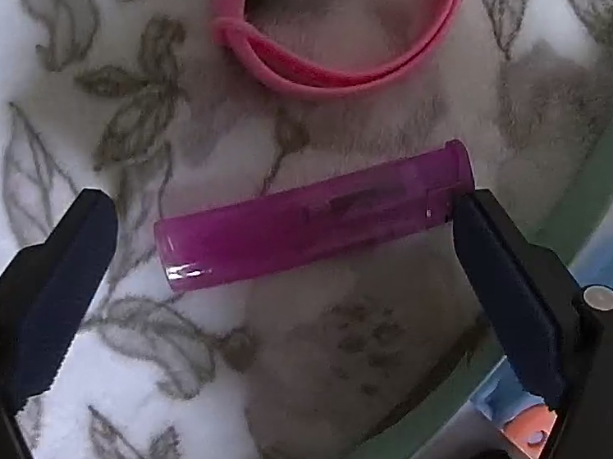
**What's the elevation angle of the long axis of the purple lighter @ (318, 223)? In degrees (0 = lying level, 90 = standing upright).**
0 deg

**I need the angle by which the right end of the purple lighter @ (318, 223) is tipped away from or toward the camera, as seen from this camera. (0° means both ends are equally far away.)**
away by 2 deg

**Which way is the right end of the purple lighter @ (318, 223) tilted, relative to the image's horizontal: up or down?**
up

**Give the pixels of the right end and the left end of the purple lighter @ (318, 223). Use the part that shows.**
(474, 174) and (160, 260)

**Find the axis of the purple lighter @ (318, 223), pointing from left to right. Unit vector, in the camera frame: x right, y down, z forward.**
[0.97, -0.26, 0.01]

